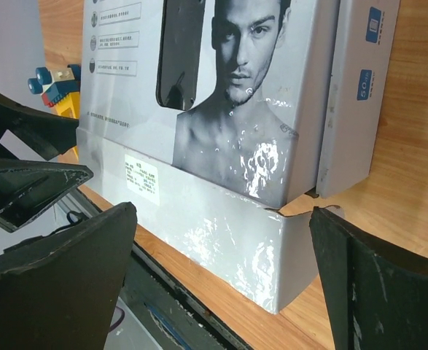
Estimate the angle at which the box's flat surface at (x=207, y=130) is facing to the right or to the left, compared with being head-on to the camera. 48° left
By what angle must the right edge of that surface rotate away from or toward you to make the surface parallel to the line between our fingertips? turn it 42° away from me
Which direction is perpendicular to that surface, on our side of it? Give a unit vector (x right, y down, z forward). [-0.73, 0.04, -0.68]
